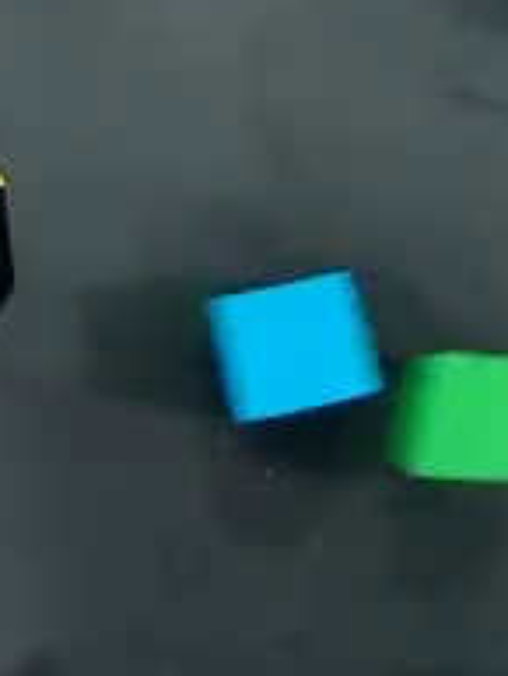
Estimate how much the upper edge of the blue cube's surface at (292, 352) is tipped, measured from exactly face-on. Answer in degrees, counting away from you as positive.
2

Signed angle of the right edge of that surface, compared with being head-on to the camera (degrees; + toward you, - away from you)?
-5

